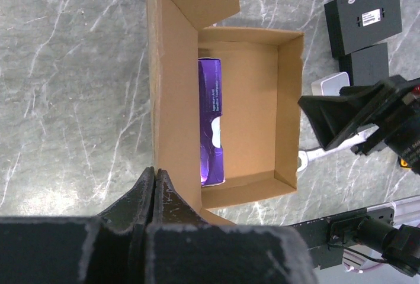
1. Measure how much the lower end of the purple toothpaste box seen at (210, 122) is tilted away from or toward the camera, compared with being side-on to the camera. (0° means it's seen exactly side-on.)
away by 6°
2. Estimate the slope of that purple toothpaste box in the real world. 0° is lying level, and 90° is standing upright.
0°
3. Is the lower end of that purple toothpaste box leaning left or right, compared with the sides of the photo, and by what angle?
right by 1°
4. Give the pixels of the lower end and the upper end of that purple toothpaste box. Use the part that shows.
(212, 185) and (209, 57)
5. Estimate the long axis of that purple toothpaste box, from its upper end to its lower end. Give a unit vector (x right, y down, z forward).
(0.03, 0.98, 0.18)
